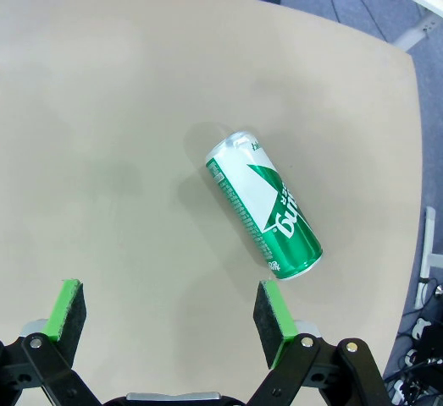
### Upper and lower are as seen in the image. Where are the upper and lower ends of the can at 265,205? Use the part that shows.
223,140 and 304,272

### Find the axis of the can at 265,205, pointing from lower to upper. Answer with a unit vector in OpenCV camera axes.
[-0.53, -0.85, 0.03]

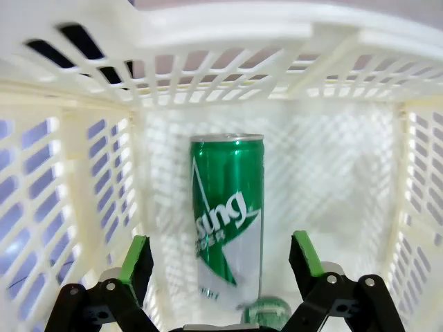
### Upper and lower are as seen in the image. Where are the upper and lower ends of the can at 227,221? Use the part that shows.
223,133 and 231,308

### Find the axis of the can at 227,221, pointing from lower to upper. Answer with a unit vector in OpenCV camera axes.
[-0.05, -0.98, -0.18]

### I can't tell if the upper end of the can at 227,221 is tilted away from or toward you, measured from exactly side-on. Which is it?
Toward.

